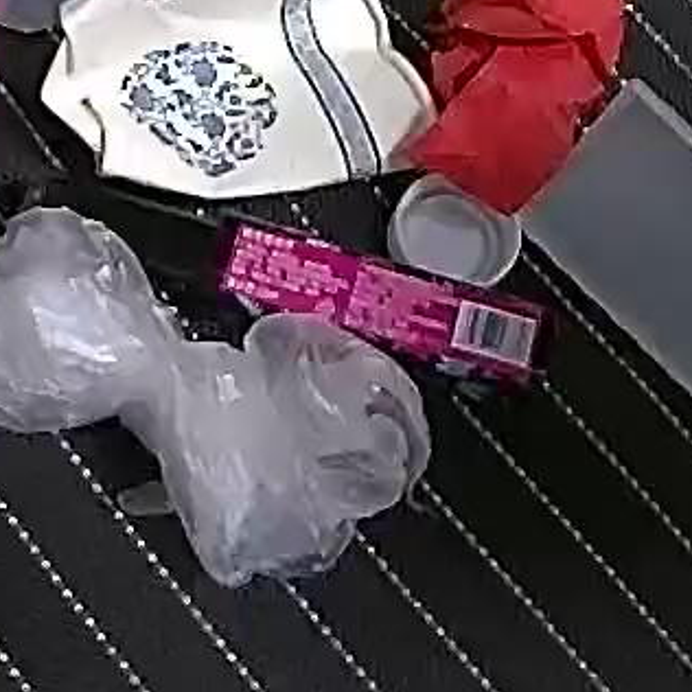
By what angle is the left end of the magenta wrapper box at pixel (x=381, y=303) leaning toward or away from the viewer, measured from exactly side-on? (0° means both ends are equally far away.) 5° toward.
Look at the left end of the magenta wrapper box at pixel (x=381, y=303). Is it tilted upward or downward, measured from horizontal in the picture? Up.
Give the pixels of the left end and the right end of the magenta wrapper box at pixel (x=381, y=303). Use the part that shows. (x=223, y=248) and (x=541, y=355)
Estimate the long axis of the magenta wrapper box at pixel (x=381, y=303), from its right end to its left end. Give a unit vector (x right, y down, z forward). [-0.94, -0.33, -0.07]
